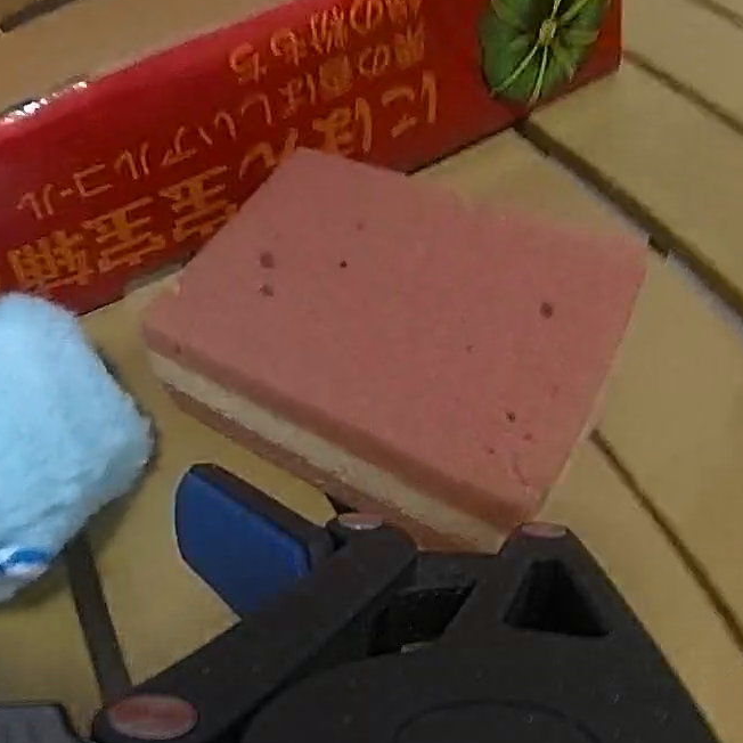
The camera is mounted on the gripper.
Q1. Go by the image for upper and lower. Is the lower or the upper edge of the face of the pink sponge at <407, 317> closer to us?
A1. the lower edge

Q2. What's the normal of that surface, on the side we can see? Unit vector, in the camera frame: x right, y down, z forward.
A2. (-0.06, -0.62, -0.78)

